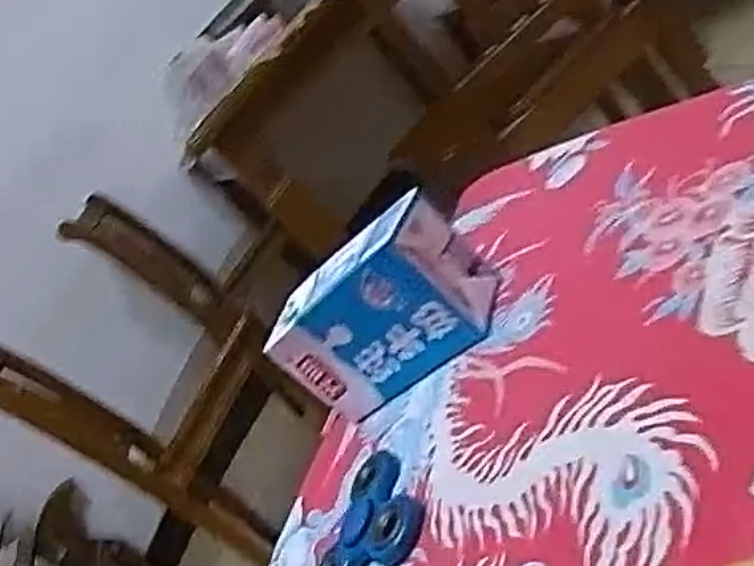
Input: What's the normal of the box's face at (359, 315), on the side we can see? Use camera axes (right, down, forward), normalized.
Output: [-0.32, 0.63, -0.71]
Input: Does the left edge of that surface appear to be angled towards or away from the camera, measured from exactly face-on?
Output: away from the camera
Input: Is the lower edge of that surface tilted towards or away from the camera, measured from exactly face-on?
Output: away from the camera
